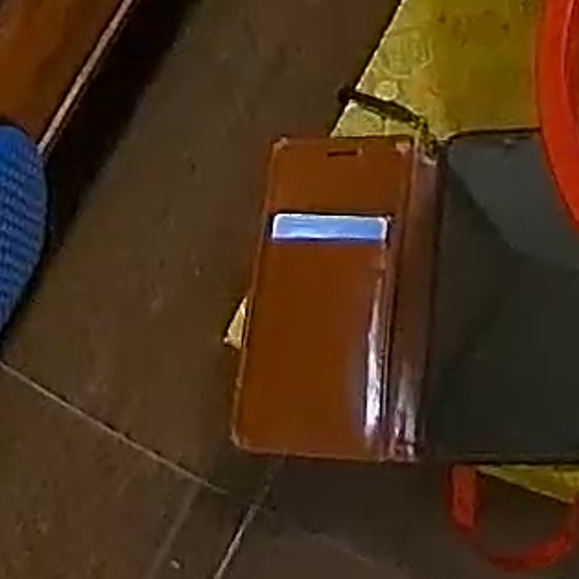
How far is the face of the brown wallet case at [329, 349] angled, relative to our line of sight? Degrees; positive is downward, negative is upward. -10
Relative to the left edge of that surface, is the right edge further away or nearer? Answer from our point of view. nearer
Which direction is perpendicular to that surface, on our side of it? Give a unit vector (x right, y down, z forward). x=-0.34, y=-0.22, z=-0.92
